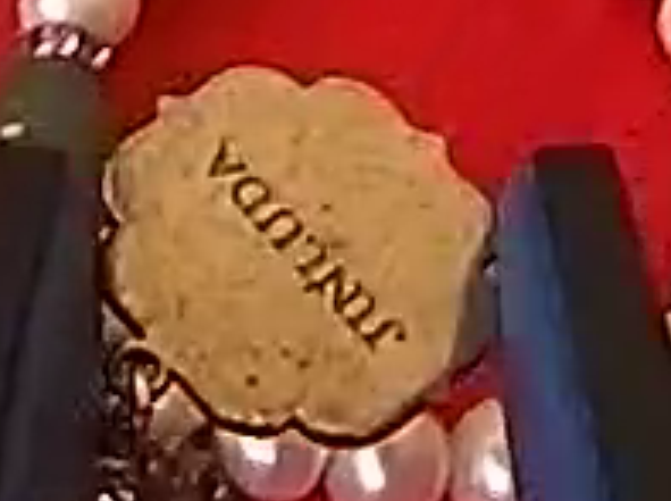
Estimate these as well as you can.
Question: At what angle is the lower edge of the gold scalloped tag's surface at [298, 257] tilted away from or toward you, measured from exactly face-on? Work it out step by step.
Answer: Normal (right, down, forward): (0.16, -0.14, -0.98)
Result: 8 deg toward

